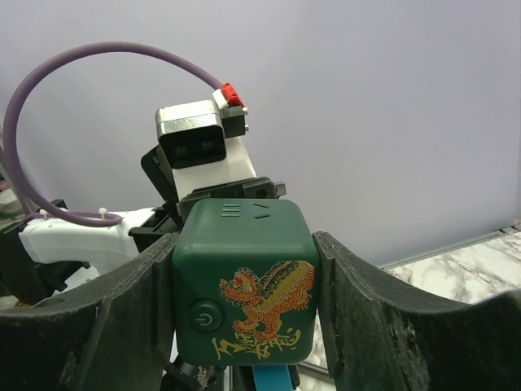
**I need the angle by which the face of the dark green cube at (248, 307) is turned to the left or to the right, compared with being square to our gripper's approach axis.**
To the right by 2°.

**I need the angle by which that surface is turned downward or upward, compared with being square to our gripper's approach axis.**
Upward by 35°.

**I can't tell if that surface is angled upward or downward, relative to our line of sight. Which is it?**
Downward.

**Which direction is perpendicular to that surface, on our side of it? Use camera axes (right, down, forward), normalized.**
x=0.02, y=0.25, z=-0.97

